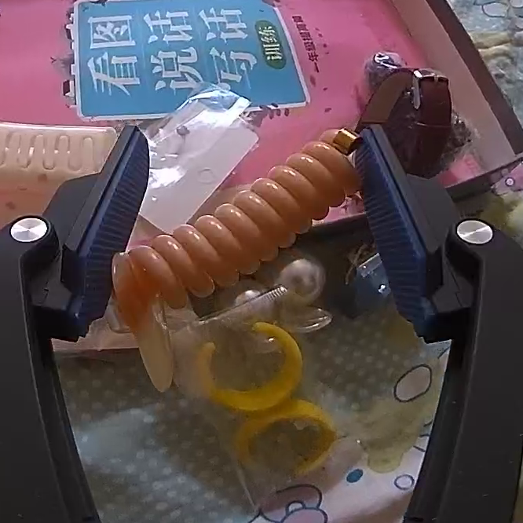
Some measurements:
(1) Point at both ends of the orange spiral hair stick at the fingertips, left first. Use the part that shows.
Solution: x=113, y=303 and x=364, y=148
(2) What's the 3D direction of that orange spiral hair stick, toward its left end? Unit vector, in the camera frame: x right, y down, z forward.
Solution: (-0.82, 0.55, -0.16)
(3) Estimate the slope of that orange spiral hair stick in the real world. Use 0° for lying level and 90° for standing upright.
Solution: 11 degrees.
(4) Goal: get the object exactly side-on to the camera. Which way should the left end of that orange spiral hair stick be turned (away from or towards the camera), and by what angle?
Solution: Turn it away from the camera by 10 degrees.
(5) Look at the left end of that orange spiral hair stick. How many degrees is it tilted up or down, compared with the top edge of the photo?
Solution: Down by 32 degrees.
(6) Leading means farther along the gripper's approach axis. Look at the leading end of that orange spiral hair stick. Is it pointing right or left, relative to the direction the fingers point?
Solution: Right.
